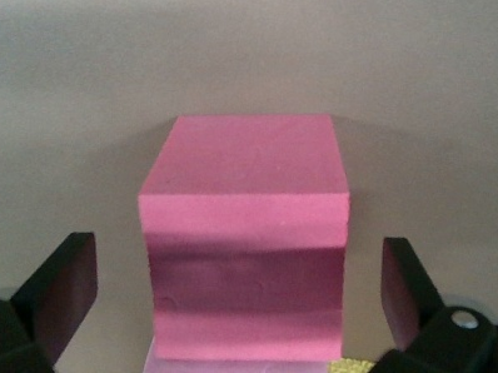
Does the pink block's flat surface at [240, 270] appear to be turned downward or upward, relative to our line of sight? Down
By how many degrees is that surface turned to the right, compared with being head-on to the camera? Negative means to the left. -6
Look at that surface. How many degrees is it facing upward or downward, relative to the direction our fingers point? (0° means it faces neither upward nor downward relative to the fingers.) 12 deg down
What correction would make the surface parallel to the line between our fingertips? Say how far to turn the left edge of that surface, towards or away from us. Turn it 2 deg towards us
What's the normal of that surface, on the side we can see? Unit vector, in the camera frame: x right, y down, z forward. [-0.07, 0.49, -0.87]
